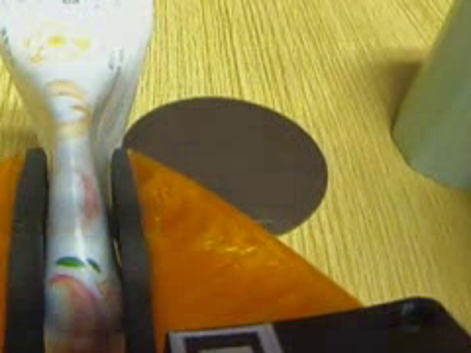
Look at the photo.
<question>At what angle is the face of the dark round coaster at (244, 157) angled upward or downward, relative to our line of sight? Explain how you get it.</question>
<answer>Normal (right, down, forward): [0.31, -0.51, -0.80]
Result: upward by 35 degrees</answer>
